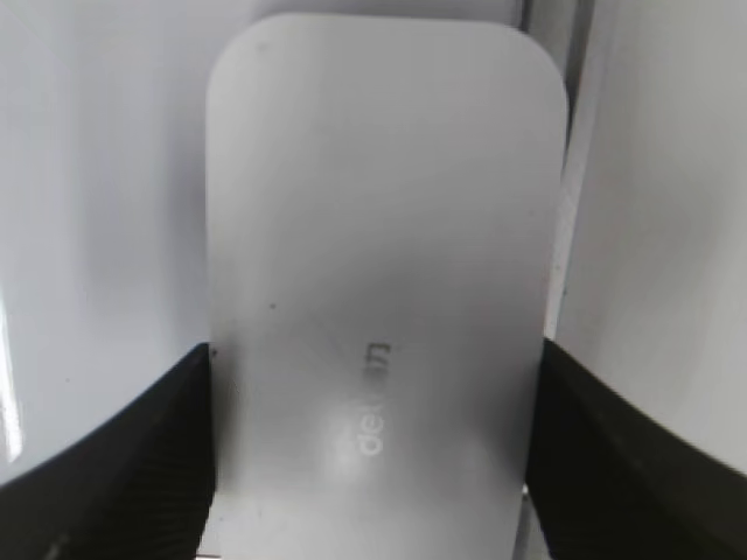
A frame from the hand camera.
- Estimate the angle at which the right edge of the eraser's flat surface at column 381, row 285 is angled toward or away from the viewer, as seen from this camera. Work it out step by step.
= Normal (right, down, forward): x=0.02, y=0.21, z=-0.98
Result: 2° away
